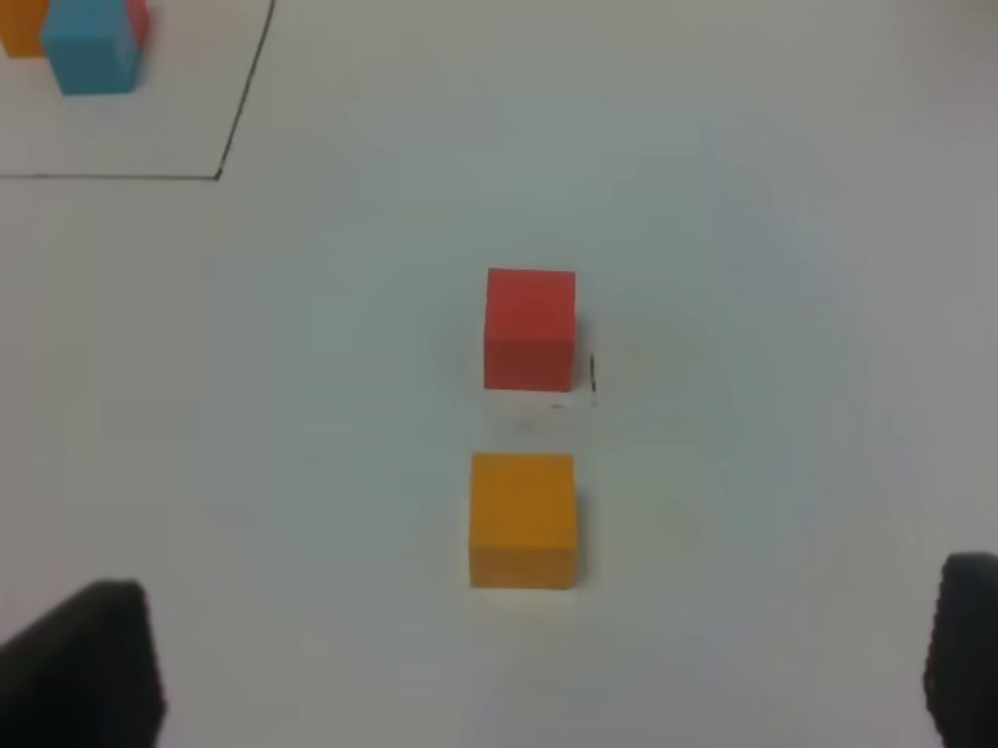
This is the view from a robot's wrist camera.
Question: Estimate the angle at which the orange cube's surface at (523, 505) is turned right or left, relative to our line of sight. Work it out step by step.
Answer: Normal (right, down, forward): (0.01, -0.59, -0.80)
Result: 2 deg right

